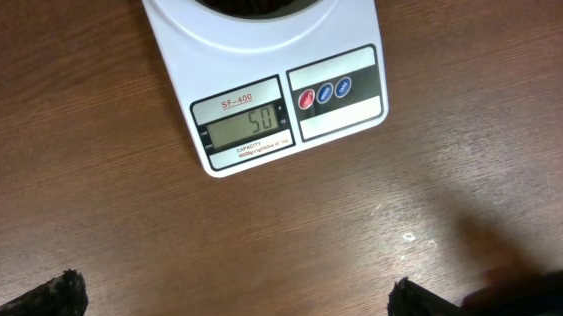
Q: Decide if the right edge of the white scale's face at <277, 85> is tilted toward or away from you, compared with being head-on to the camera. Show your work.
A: Normal (right, down, forward): x=0.24, y=0.29, z=-0.93
Result: away
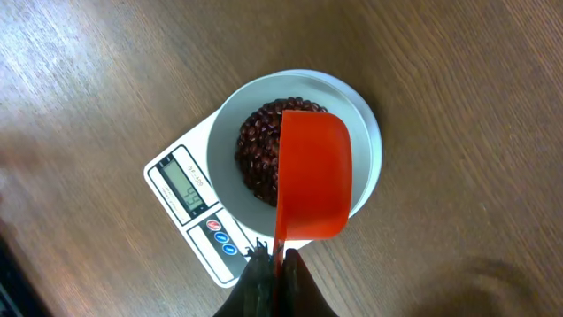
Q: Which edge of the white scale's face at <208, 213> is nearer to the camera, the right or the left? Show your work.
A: Normal (right, down, forward): x=-0.23, y=0.16, z=-0.96
Result: right
